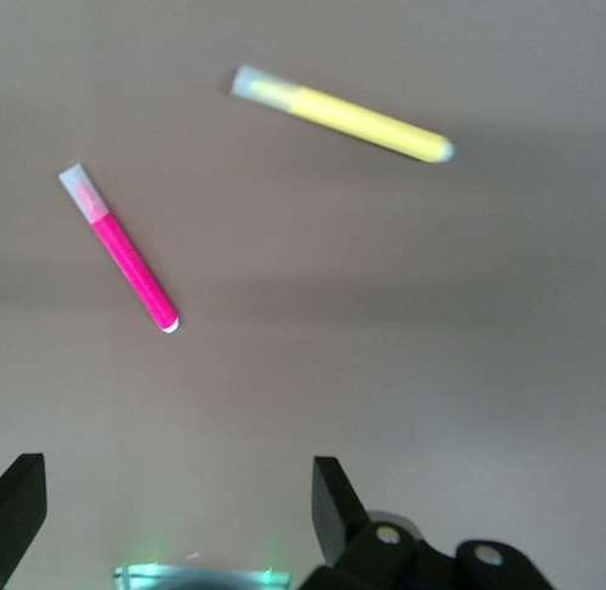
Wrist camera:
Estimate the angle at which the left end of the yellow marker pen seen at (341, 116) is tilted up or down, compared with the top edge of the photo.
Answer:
20° up
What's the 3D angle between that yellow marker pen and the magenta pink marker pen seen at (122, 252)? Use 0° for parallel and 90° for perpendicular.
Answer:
44°
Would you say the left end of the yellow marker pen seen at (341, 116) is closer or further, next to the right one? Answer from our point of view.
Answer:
closer
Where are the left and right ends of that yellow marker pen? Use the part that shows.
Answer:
(235, 77) and (452, 156)
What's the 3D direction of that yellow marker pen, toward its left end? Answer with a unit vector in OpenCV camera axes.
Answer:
(-0.91, -0.29, -0.29)
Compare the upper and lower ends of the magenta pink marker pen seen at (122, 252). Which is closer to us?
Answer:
upper
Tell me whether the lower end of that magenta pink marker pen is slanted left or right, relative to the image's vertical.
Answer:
right
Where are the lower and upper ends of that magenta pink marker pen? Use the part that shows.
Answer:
(175, 330) and (67, 170)
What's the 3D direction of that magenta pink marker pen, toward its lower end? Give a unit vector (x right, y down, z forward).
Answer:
(0.39, 0.78, 0.50)
